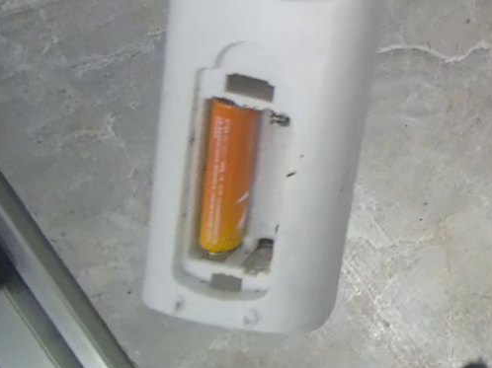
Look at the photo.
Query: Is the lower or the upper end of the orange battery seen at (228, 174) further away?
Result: lower
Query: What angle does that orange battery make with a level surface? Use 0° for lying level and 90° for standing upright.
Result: 27°
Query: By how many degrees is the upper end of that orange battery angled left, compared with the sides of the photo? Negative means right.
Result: -5
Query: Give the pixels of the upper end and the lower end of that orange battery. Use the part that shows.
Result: (235, 99) and (221, 253)
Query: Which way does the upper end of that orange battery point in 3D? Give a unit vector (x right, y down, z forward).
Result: [0.03, -0.85, -0.53]
